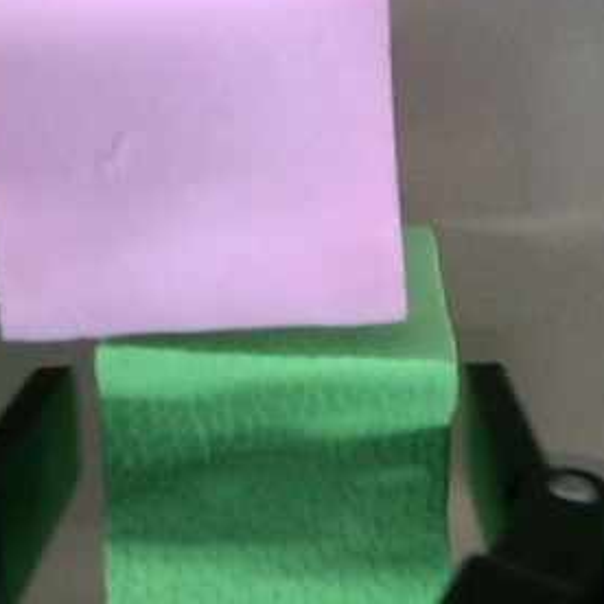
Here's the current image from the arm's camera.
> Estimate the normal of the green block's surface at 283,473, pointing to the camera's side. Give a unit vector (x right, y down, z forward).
x=-0.09, y=0.43, z=-0.90
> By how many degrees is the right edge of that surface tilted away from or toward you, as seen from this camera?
Toward me by 7°
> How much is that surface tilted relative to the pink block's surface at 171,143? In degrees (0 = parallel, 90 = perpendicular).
2°
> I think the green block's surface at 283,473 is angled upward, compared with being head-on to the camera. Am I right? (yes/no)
No
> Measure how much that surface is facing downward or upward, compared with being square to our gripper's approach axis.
Downward by 4°
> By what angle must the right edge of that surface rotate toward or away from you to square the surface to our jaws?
Turn it away from me by 4°
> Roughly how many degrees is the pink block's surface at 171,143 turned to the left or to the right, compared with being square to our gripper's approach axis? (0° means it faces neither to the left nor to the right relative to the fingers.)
To the left by 6°
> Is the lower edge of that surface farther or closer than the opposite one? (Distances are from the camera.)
Farther
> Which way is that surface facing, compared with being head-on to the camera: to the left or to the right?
To the left
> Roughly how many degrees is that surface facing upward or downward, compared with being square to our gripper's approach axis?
Downward by 5°
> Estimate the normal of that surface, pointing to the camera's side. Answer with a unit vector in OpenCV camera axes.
x=-0.12, y=0.44, z=-0.89
